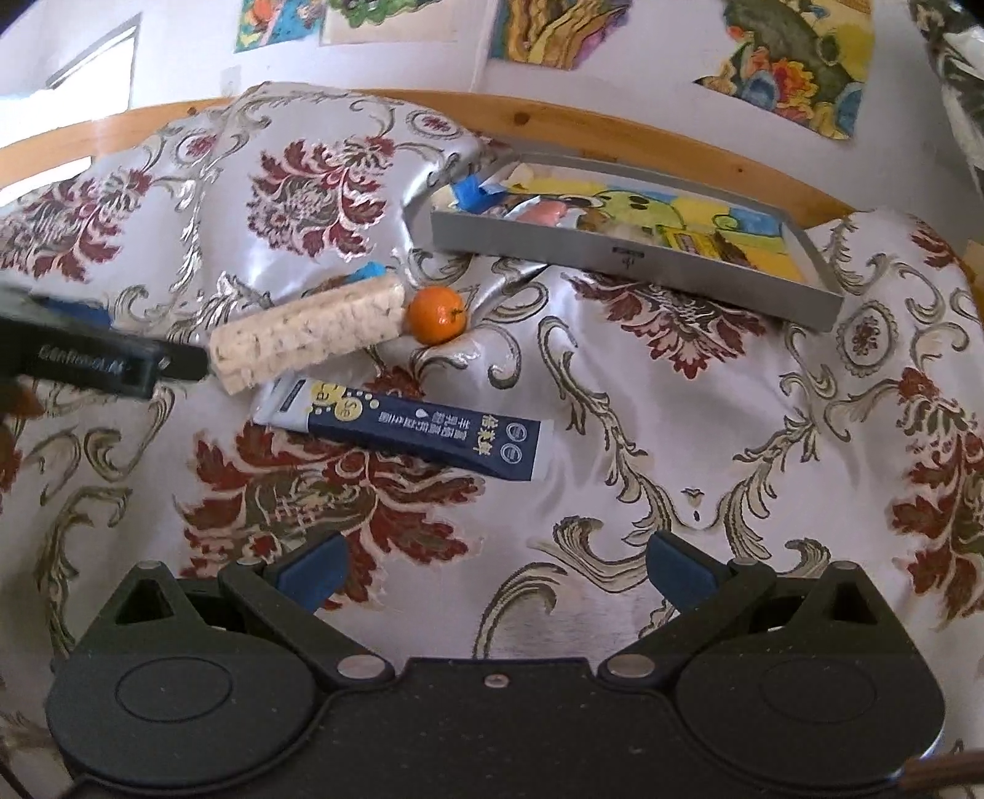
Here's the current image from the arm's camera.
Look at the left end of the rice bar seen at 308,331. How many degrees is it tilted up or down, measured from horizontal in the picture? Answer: 19° down
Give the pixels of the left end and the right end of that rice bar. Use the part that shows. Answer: 210,367 and 408,299
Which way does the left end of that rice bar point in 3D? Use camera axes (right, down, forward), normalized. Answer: [-0.92, 0.30, -0.24]
